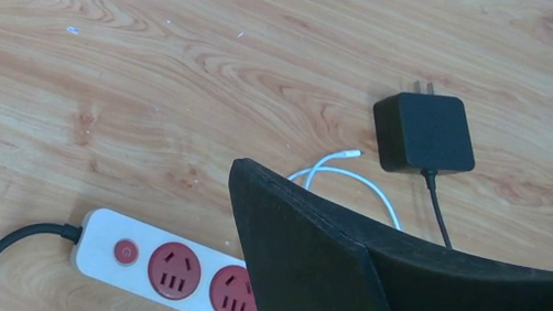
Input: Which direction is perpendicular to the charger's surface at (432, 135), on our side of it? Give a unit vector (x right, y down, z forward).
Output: (0.47, -0.18, -0.86)
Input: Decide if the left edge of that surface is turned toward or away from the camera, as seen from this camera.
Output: Toward the camera
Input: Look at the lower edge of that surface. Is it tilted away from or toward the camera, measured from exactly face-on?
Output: Toward the camera
